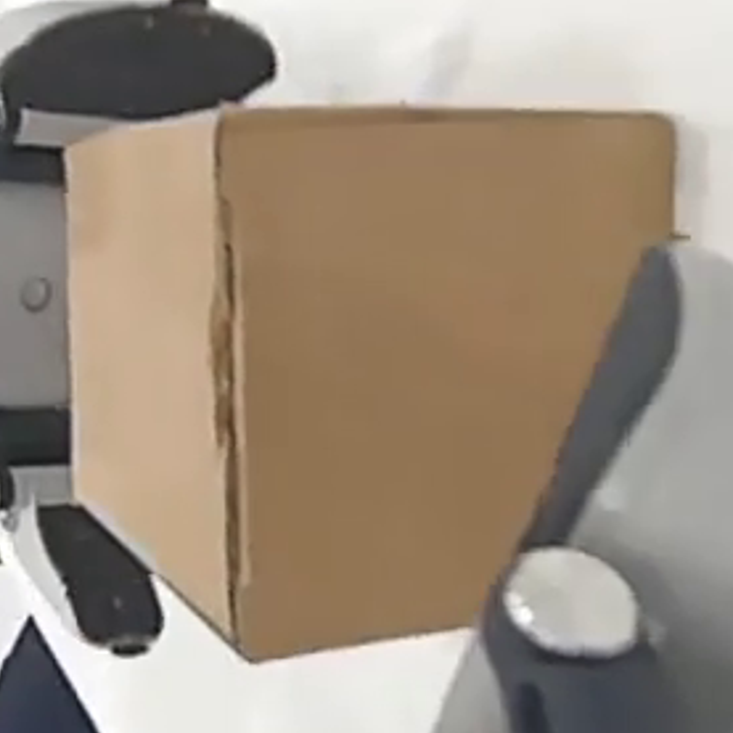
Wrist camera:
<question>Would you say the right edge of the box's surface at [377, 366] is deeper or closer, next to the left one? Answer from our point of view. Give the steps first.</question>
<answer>Normal (right, down, forward): x=0.39, y=0.15, z=-0.91
Result: Deeper.</answer>
